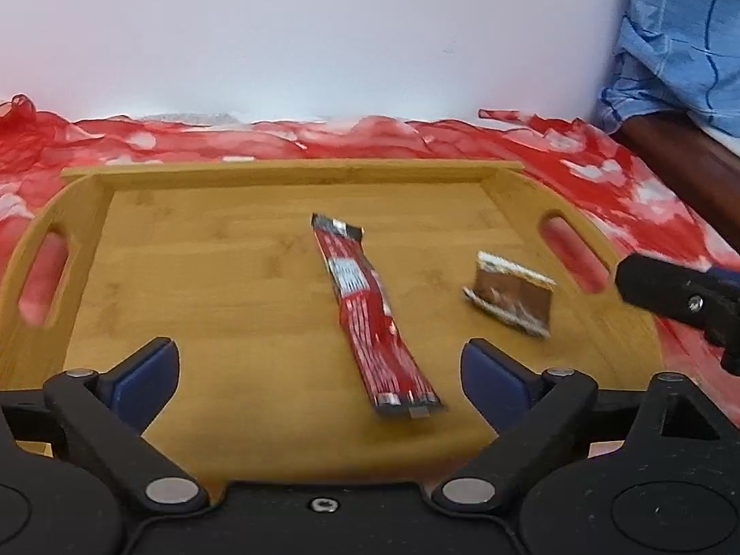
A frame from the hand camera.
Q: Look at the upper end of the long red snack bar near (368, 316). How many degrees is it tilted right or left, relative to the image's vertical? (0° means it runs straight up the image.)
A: 21° left
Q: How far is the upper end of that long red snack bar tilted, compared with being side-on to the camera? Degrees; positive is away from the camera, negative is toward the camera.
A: 44
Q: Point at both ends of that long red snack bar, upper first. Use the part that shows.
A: (328, 208) and (408, 423)
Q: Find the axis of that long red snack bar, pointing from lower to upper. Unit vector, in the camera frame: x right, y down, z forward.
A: x=-0.27, y=-0.65, z=0.72
